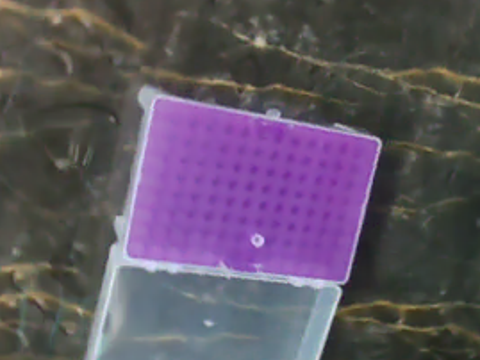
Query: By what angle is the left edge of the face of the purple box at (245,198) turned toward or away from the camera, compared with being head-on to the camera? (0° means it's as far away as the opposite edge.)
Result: 15° toward
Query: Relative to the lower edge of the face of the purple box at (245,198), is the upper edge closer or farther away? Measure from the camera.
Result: Closer
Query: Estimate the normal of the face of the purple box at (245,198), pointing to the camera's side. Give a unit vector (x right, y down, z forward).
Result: [0.24, 0.22, -0.95]
